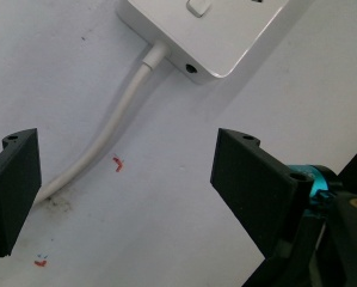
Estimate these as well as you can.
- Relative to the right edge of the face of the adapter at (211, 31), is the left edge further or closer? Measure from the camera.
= Closer.
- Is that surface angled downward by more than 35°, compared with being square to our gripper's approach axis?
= No.
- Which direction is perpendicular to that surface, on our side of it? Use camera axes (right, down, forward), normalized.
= (0.33, 0.07, -0.94)
